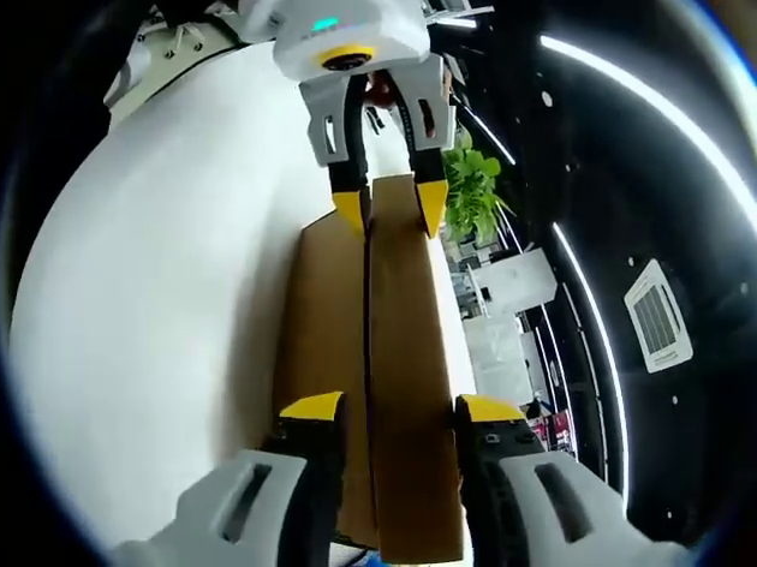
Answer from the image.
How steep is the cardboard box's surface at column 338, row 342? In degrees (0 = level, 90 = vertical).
88°.

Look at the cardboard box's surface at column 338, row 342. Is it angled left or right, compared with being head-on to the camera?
Left.

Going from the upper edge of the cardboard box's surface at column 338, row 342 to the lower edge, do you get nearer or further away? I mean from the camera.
Nearer.

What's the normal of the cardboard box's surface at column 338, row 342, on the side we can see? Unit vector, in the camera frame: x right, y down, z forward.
[-0.55, -0.49, -0.68]

